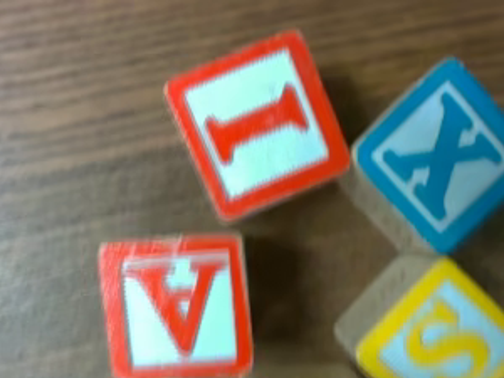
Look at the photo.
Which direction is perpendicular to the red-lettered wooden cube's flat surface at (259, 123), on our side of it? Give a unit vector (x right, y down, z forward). [0.00, -0.06, -1.00]
